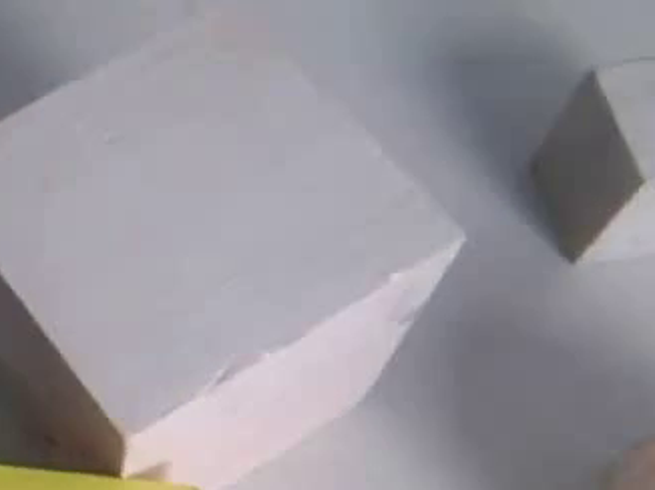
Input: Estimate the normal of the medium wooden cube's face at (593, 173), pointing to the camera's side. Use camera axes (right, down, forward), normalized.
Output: [-0.93, 0.11, -0.34]
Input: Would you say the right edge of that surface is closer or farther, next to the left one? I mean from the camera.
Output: closer
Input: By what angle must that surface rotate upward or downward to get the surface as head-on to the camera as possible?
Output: turn it 8° up
